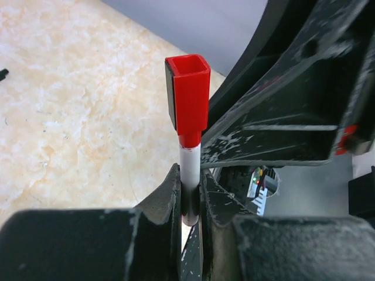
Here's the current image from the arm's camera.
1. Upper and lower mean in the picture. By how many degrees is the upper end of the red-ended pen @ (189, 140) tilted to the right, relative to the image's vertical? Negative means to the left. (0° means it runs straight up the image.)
-1
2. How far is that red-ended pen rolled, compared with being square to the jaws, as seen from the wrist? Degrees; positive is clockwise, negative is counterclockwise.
0
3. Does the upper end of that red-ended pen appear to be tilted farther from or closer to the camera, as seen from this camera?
Closer.
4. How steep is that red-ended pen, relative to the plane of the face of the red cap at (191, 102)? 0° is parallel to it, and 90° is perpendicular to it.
4 deg.
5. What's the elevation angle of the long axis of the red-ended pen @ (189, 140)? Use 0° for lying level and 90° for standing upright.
67 deg.
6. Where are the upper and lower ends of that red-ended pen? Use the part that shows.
(187, 54) and (191, 225)
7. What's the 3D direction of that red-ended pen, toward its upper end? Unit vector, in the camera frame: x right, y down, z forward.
x=-0.02, y=-0.66, z=-0.75
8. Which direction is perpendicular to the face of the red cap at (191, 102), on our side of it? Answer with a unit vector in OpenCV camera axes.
x=0.26, y=0.68, z=-0.69
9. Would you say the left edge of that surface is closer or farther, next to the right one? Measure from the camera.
Closer.
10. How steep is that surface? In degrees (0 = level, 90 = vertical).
72 deg.
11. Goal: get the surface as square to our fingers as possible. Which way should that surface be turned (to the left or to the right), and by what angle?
Turn it left by 16 deg.
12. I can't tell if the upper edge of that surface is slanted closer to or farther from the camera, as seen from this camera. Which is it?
Closer.
